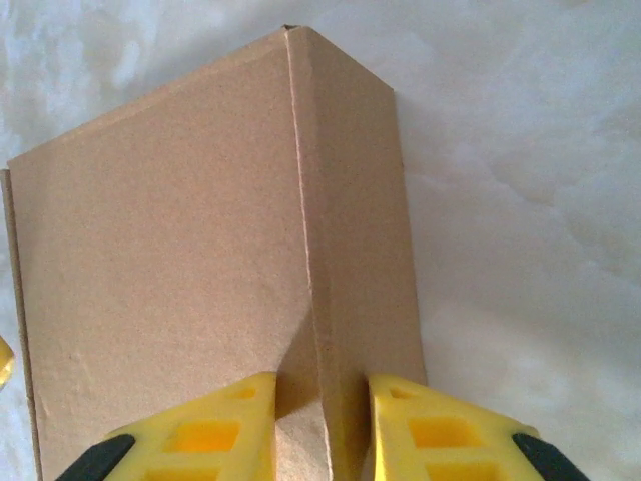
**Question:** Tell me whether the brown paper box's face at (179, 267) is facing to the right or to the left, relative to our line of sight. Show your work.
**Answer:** Normal (right, down, forward): (-0.53, 0.05, -0.85)
Result: to the left

